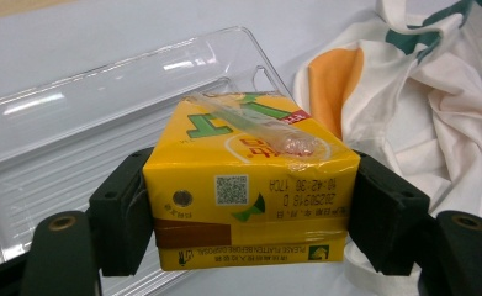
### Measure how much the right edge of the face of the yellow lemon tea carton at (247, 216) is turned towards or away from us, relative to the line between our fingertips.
1° towards

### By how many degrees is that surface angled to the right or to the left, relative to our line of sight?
5° right

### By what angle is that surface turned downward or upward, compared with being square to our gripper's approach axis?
3° down

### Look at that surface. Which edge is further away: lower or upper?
lower

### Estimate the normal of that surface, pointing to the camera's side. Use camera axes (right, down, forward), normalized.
[0.06, 0.34, -0.94]

